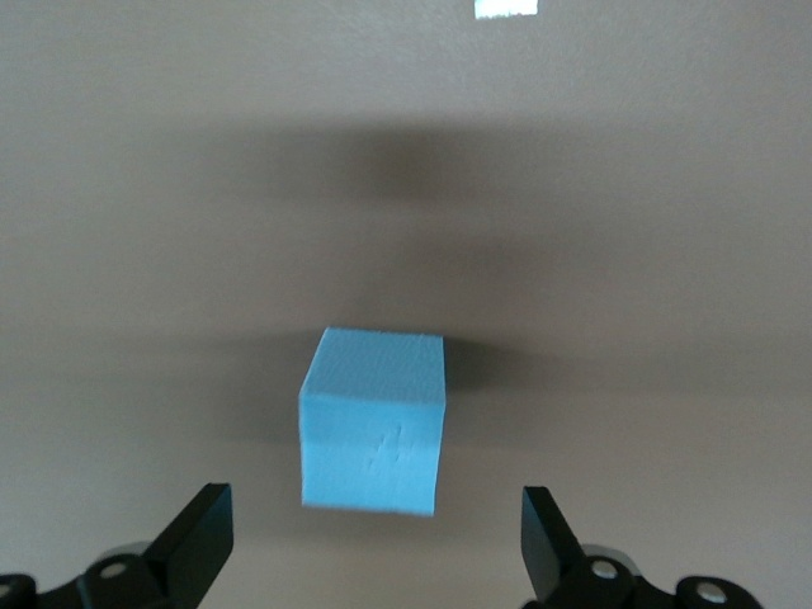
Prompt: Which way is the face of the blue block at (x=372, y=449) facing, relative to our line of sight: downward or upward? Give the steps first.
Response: Normal (right, down, forward): x=-0.05, y=0.33, z=-0.94
Result: Downward.

